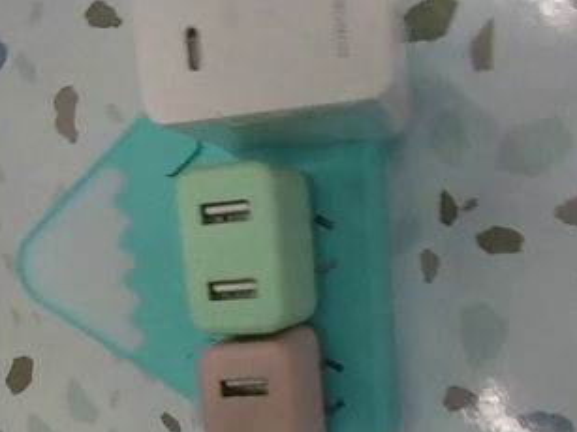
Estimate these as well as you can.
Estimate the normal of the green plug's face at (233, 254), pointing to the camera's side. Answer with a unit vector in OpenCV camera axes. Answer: [-0.24, -0.03, -0.97]
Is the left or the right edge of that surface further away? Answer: Left.
